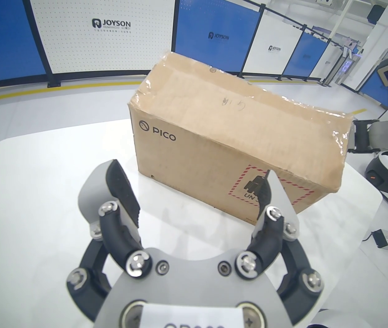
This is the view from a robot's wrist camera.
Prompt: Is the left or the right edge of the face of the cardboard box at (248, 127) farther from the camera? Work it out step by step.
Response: Normal (right, down, forward): [0.07, -0.36, -0.93]
Result: right

